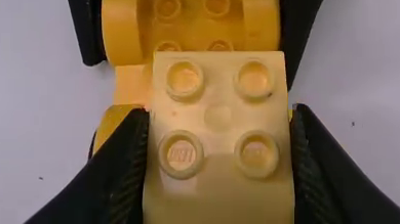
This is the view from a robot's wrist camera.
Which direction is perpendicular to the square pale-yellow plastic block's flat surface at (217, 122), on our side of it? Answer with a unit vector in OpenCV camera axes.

[-0.05, -0.19, -0.98]

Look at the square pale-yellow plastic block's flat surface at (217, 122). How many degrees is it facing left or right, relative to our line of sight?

0 degrees.

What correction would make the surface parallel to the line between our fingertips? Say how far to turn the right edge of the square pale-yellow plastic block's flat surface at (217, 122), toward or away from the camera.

0 degrees.

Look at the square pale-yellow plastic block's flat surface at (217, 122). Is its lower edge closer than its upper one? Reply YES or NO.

YES

